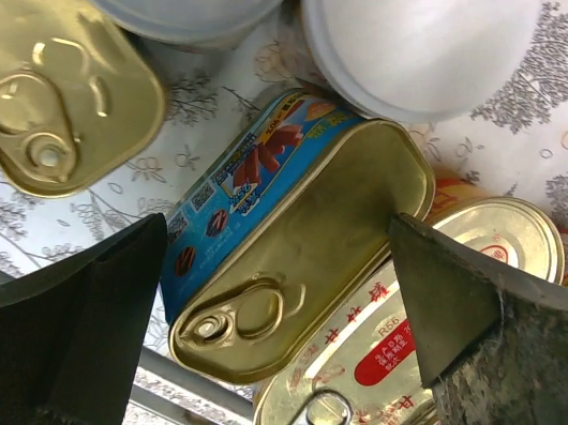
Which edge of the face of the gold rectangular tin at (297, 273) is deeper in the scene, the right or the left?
the right edge

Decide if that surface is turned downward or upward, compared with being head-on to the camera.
downward

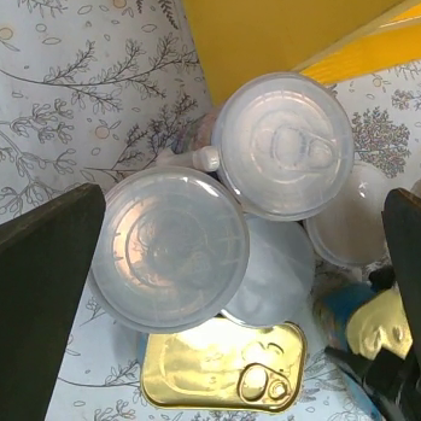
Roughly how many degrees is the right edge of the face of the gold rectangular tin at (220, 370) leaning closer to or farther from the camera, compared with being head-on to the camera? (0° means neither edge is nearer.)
farther from the camera by 17 deg

